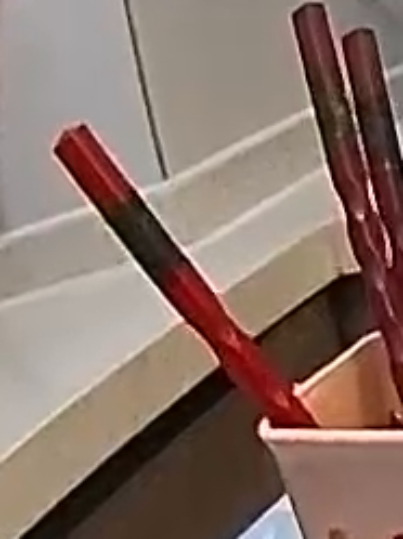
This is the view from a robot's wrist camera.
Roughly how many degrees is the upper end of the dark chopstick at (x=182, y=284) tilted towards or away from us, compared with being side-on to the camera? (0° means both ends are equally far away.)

towards us by 4 degrees

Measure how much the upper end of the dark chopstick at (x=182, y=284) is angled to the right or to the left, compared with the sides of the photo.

to the left by 38 degrees

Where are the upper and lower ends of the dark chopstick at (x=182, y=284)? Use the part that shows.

(x=65, y=131) and (x=306, y=436)

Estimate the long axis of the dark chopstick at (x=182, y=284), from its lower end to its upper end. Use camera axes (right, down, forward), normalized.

x=-0.65, y=-0.76, z=-0.06

